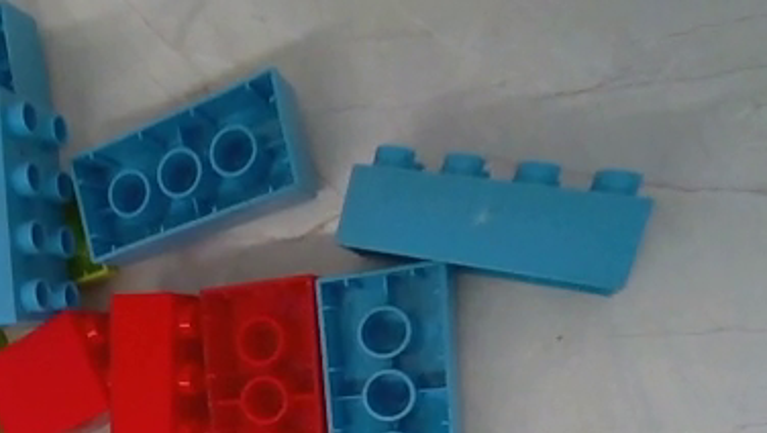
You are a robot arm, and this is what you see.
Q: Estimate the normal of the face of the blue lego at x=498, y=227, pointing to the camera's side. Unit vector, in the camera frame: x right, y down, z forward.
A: (-0.16, -0.16, -0.97)
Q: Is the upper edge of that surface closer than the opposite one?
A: No.
